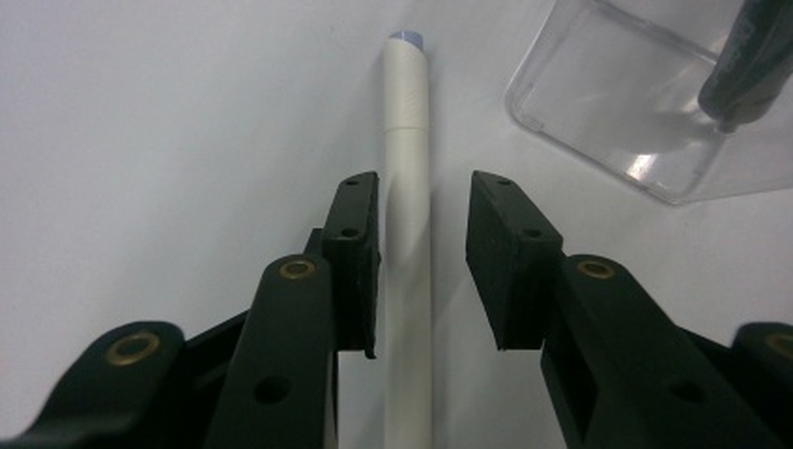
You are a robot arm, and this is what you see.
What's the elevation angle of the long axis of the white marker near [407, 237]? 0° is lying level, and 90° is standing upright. 2°
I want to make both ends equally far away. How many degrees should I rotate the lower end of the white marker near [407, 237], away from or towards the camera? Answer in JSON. {"turn": "away", "degrees": 3}
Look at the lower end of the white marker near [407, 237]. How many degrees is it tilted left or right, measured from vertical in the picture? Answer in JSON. {"direction": "none", "degrees": 0}
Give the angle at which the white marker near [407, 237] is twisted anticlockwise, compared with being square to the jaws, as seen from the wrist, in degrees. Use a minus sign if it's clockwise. 0
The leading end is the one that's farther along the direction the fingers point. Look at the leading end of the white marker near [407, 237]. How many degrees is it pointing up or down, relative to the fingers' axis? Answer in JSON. {"direction": "up", "degrees": 68}
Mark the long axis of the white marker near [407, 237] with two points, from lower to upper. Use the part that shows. [408, 448] and [406, 32]
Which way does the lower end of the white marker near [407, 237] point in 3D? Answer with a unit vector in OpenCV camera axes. x=0.00, y=1.00, z=-0.07
